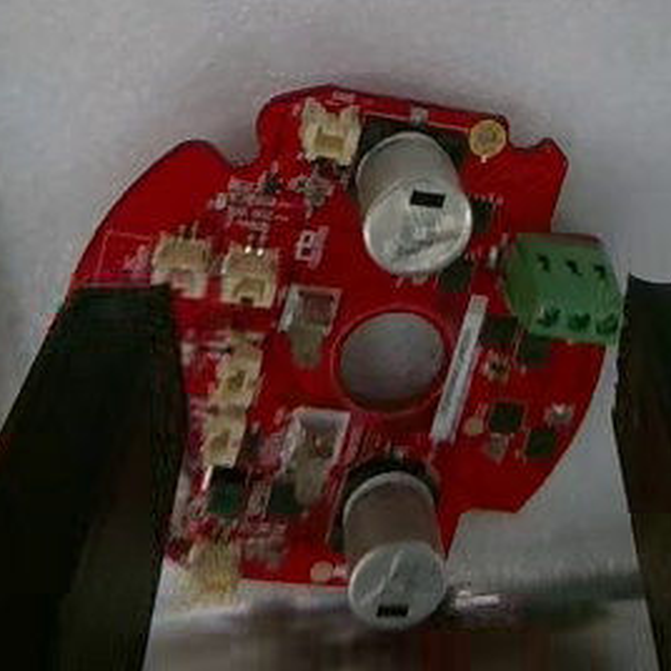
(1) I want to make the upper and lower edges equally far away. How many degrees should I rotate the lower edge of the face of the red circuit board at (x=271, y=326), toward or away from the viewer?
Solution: turn it toward the viewer by 36 deg
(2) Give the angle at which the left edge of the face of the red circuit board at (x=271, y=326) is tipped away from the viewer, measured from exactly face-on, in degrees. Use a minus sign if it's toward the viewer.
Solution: -6
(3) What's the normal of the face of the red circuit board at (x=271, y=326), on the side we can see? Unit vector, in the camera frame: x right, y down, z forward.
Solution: [0.14, 0.59, -0.79]
